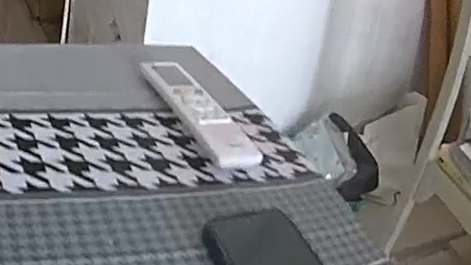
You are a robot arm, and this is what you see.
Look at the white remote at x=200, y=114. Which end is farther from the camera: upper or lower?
upper

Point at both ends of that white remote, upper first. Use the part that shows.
x=146, y=56 and x=250, y=175

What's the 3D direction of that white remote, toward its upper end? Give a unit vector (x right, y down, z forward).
[-0.51, -0.51, 0.69]

